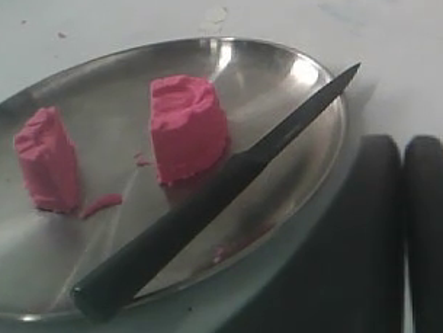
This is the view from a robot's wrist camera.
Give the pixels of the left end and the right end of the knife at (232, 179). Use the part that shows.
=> (81, 313) and (360, 65)
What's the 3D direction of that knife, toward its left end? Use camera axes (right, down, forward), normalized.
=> [-0.62, 0.52, -0.58]
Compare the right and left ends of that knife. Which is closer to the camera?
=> left
